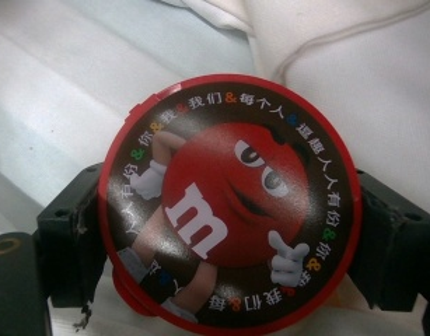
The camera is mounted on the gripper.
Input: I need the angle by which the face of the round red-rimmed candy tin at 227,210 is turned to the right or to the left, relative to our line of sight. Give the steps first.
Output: Normal (right, down, forward): (0.05, -0.11, -0.99)
Result: to the right by 5°
